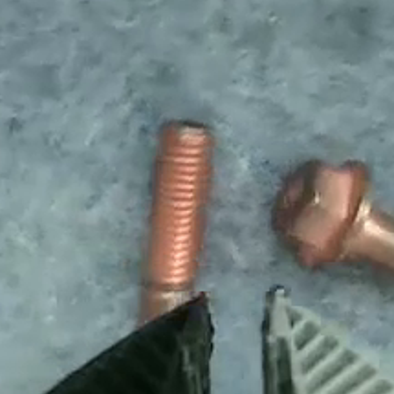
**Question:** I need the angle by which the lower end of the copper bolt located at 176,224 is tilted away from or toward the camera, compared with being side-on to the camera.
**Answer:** 17 deg away from the camera

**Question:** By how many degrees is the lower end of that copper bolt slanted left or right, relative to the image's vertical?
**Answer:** 8 deg left

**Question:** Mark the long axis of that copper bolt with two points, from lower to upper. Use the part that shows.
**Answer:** 162,326 and 190,122

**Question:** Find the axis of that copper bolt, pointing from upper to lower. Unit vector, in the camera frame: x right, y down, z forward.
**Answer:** x=-0.14, y=0.96, z=0.26

